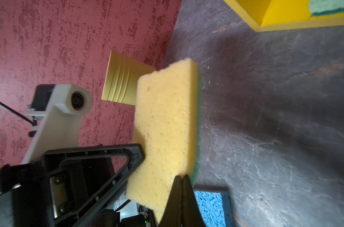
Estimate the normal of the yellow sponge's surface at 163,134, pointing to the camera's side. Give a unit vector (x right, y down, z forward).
x=-0.64, y=-0.18, z=-0.75

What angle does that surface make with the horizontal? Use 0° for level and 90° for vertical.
20°.

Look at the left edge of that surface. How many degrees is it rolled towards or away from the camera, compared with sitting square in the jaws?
Away by 37°.

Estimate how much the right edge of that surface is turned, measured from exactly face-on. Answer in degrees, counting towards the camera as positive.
44

